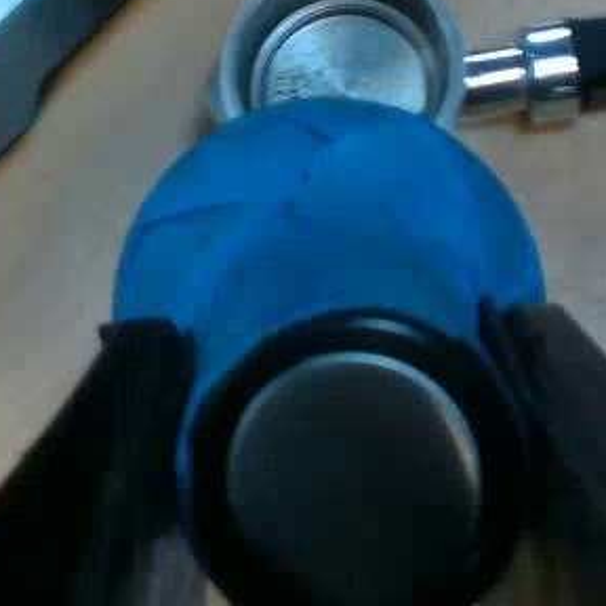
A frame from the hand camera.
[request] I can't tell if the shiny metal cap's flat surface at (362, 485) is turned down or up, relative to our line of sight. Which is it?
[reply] down
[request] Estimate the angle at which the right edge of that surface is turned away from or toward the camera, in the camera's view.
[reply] 1° toward
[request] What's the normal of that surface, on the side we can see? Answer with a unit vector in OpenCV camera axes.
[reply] (-0.06, 0.17, -0.98)
